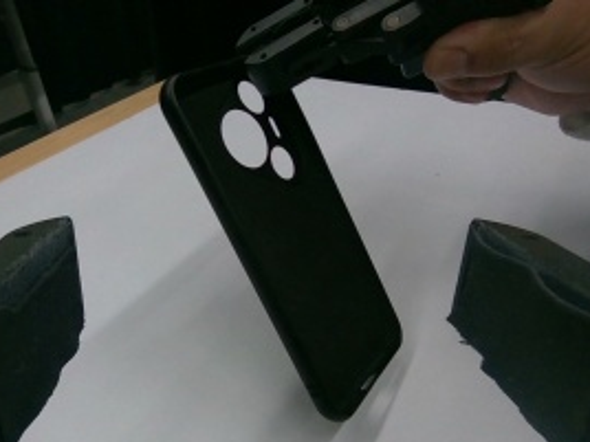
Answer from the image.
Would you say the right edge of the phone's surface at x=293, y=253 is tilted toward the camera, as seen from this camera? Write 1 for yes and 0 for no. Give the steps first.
Normal (right, down, forward): (0.69, -0.32, -0.65)
Result: 0
